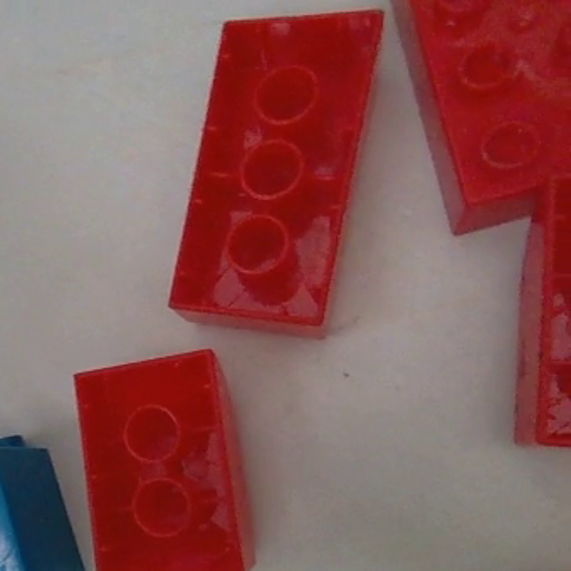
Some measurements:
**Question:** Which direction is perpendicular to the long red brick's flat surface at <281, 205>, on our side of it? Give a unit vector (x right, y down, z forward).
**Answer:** (-0.06, -0.23, -0.97)

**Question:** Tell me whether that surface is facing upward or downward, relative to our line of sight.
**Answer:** upward

